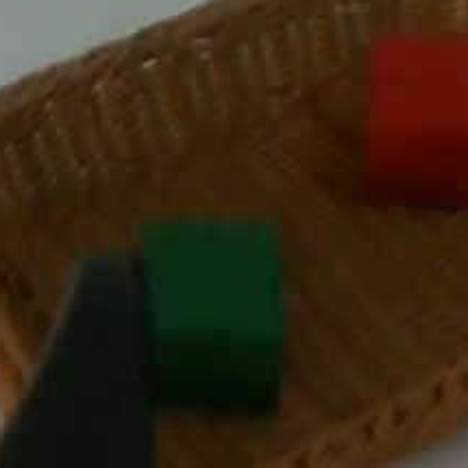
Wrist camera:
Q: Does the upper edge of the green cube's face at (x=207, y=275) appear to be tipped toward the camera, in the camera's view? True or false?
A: False.
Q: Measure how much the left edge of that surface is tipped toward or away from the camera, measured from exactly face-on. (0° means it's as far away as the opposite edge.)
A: 0 degrees.
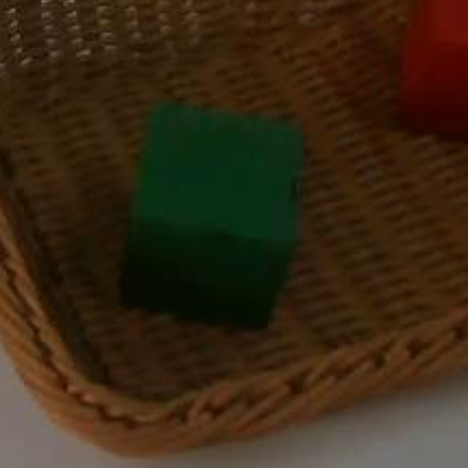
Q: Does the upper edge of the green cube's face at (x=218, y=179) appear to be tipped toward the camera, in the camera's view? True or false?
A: False.
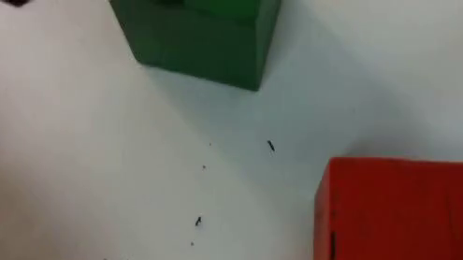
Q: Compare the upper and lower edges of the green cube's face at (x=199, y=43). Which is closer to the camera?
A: The upper edge.
